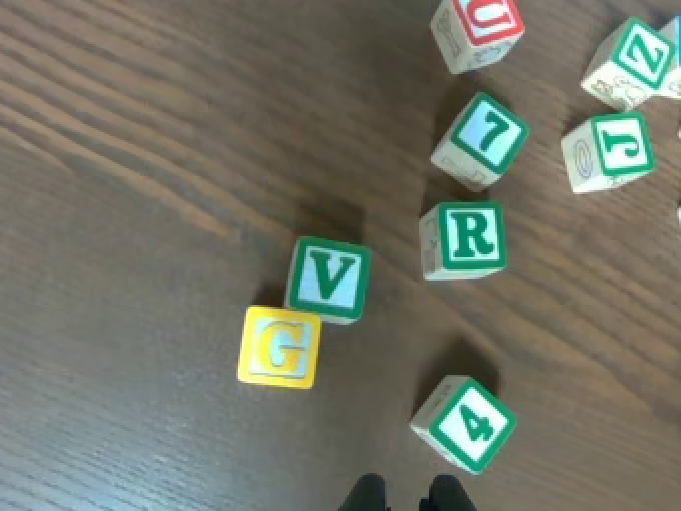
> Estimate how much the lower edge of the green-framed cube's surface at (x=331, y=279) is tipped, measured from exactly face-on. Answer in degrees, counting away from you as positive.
-8
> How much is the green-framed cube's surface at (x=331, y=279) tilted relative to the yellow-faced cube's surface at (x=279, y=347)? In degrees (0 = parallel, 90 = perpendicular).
2 degrees
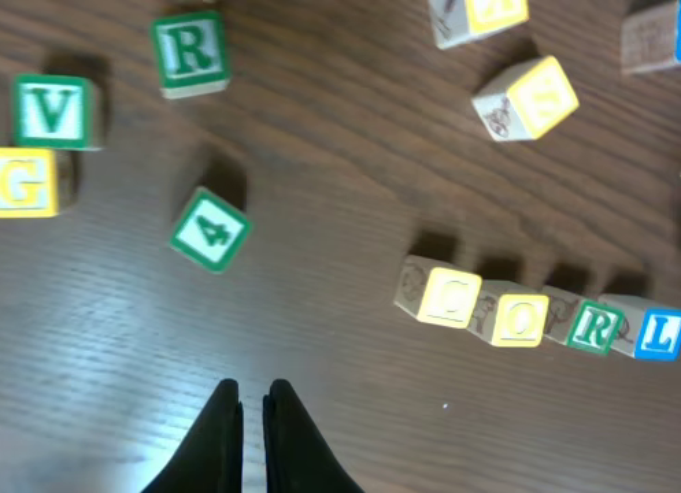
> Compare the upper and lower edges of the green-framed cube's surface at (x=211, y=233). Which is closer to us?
Upper
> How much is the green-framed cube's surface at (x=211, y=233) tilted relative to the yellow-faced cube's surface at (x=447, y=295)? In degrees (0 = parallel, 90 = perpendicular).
0 degrees
